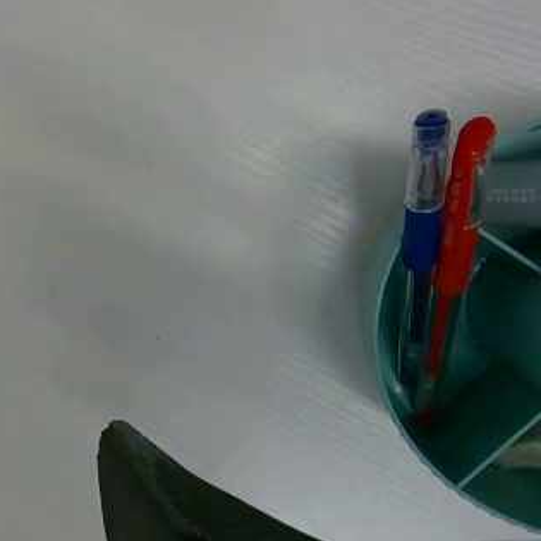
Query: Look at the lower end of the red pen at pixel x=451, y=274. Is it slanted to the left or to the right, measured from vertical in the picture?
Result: left
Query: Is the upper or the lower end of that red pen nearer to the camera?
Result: upper
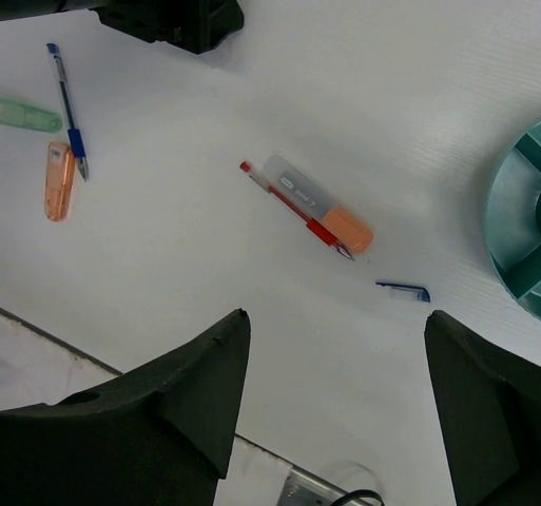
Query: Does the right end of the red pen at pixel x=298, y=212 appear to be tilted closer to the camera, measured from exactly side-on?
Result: yep
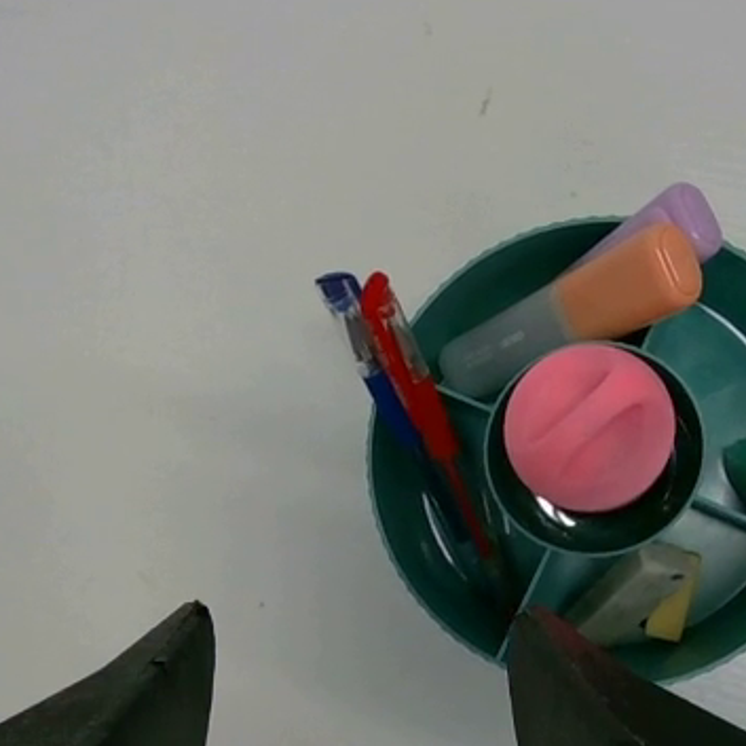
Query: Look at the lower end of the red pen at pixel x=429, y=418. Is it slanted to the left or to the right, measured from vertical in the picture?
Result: right
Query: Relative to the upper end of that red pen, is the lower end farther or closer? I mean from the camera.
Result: farther
